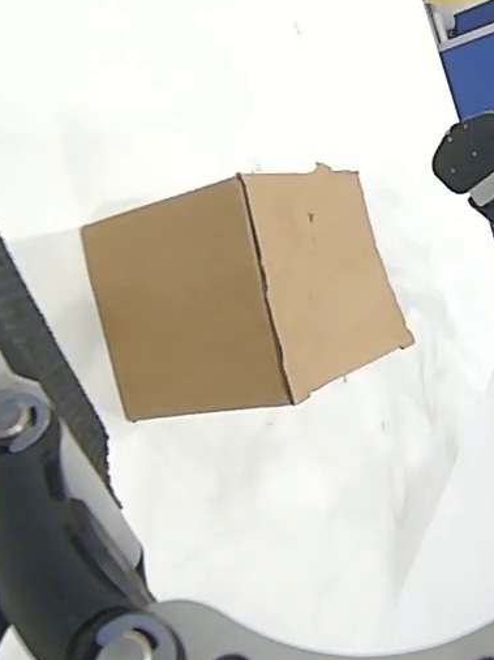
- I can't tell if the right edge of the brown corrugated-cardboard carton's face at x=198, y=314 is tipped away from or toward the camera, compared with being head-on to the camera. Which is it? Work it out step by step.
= Normal (right, down, forward): (-0.56, 0.19, -0.81)
Result: Toward
